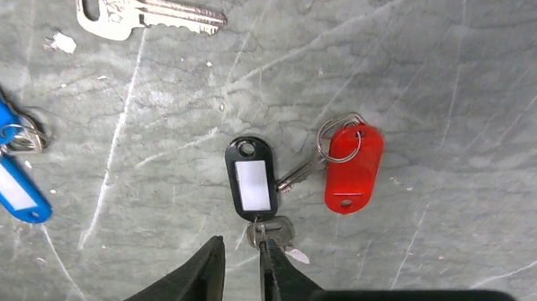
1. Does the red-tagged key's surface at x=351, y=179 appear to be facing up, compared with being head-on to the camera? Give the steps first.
Normal (right, down, forward): [-0.03, 0.54, -0.84]
Result: No
